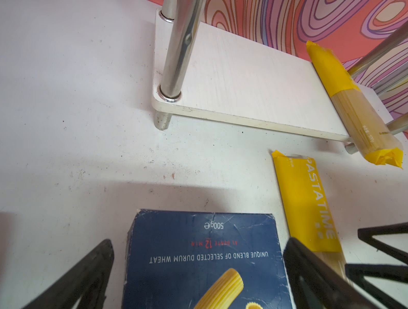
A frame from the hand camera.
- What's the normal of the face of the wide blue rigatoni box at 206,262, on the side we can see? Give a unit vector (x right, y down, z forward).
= [0.36, -0.39, -0.85]
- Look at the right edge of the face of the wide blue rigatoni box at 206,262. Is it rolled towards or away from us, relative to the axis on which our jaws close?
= Away from us.
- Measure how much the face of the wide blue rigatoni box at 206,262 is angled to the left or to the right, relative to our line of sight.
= To the right by 22°.
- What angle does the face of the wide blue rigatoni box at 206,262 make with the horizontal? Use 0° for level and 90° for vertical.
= 4°.
